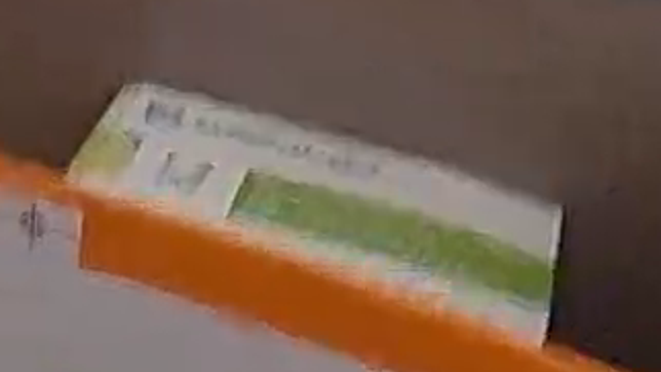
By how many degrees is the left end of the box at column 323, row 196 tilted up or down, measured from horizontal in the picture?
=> 18° up
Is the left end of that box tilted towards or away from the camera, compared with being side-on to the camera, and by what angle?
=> 7° away
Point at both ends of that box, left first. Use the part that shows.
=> column 82, row 122 and column 560, row 280
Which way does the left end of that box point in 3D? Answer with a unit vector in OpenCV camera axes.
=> (-0.95, -0.30, 0.11)
